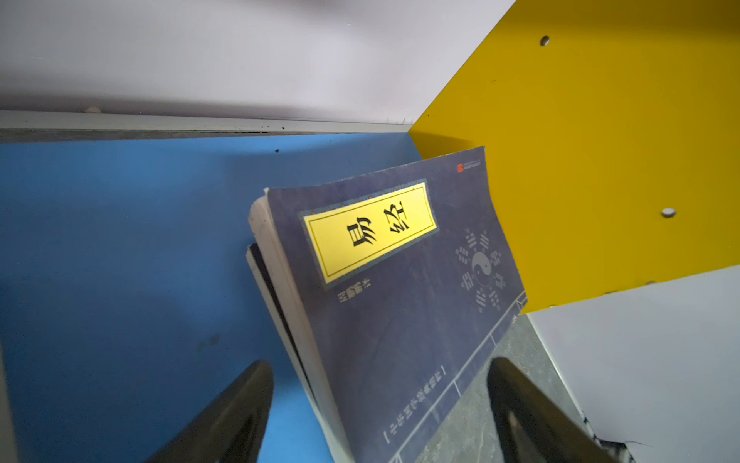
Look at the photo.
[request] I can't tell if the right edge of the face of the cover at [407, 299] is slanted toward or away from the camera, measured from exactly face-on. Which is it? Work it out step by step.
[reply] Normal (right, down, forward): (0.54, -0.22, -0.81)
Result: away from the camera
